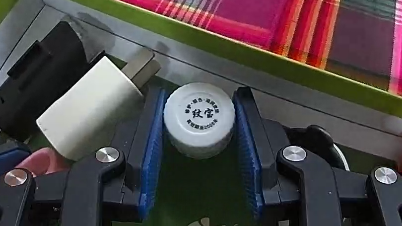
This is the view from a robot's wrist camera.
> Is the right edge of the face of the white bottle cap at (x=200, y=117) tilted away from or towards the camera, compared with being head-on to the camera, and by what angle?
2° towards the camera.
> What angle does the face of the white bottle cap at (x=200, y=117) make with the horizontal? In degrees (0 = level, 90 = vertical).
4°.
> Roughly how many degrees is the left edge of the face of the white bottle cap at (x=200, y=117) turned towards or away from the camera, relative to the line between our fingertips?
3° away from the camera.
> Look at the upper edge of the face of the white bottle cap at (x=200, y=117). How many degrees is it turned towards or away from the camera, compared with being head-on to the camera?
16° away from the camera.
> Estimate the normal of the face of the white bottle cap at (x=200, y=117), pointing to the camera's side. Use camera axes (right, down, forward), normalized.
x=-0.04, y=-0.29, z=-0.96
